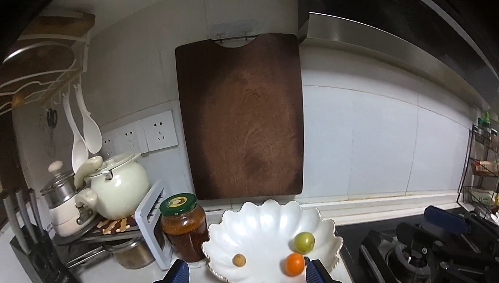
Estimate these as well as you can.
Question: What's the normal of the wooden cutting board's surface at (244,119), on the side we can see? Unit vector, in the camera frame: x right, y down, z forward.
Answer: x=-0.01, y=0.18, z=-0.98

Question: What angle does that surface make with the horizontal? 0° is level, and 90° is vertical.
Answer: 88 degrees

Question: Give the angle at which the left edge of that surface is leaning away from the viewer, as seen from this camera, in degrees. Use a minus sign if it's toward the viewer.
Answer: 2

